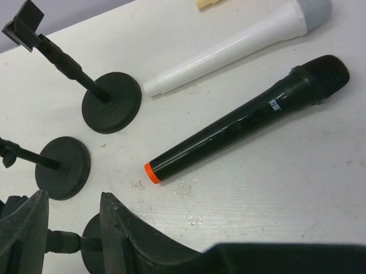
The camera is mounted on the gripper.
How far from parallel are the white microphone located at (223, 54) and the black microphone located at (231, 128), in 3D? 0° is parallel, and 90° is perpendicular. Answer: 12°
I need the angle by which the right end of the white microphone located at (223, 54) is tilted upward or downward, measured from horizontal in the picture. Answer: up by 26°
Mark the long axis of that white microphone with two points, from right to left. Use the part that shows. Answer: (330, 1) and (144, 93)
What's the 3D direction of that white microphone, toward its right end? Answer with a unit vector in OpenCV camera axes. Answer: x=0.91, y=-0.34, z=-0.24
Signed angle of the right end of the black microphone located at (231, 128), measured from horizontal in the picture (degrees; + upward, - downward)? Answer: 29
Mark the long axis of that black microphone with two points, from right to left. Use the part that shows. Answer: (345, 65) and (148, 175)
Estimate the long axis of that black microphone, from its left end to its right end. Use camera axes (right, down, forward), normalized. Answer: x=0.84, y=-0.51, z=-0.15
